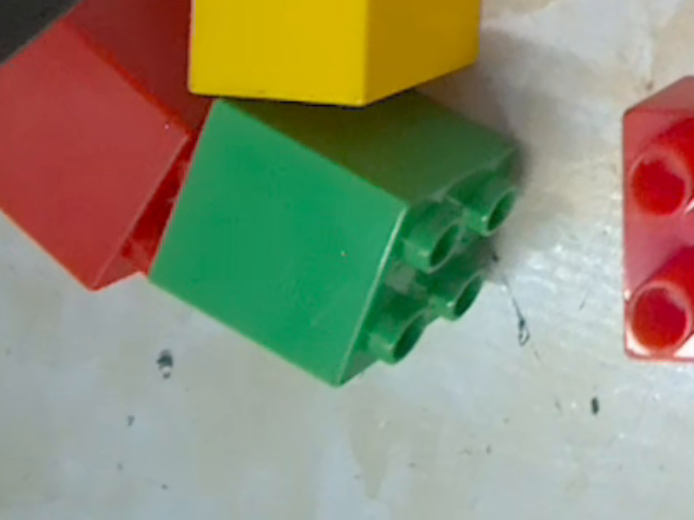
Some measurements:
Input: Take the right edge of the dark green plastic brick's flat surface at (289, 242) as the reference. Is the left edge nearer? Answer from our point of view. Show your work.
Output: Normal (right, down, forward): (-0.60, 0.29, -0.75)
Result: no
